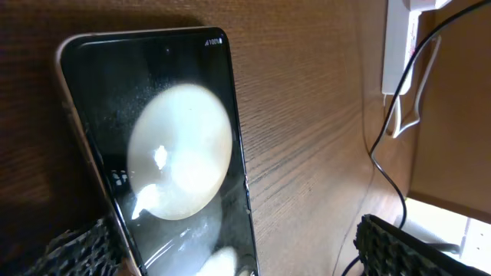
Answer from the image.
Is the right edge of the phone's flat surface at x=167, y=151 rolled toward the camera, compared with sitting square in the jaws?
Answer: No.
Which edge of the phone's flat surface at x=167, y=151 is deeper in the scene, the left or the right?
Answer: Right.
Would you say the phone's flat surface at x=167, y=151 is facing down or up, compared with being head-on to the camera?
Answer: Down.
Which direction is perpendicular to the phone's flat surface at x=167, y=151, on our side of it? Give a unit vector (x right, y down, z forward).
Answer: (0.74, 0.15, -0.65)
